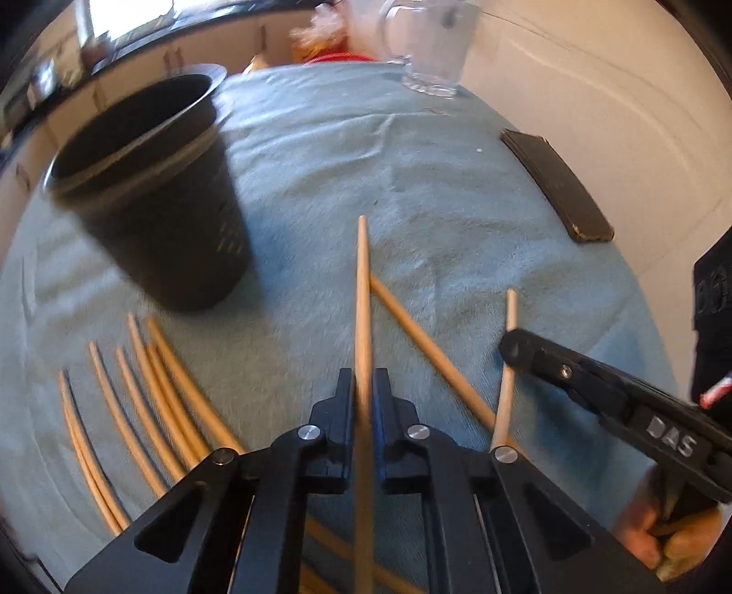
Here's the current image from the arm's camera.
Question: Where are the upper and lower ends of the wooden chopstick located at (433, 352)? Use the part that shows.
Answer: (368, 277) and (496, 428)

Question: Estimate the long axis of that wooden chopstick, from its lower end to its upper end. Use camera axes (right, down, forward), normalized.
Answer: (-0.61, -0.73, 0.31)

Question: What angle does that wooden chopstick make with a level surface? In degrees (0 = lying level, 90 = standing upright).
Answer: 2 degrees

